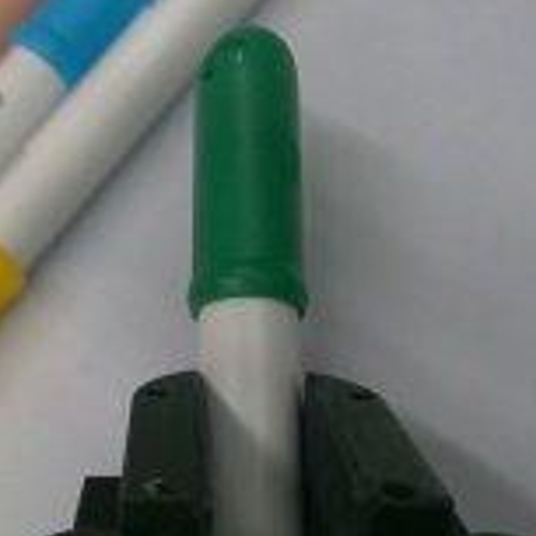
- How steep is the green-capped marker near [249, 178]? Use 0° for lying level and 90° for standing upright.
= 0 deg.
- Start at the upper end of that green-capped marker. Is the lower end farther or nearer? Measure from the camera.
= Nearer.
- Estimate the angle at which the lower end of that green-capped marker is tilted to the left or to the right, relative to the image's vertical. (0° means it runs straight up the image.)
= 2 deg to the left.
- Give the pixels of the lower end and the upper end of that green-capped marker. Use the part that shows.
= [244, 314] and [254, 29]
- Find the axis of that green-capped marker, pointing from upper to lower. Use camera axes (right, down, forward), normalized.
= x=-0.02, y=0.91, z=-0.42
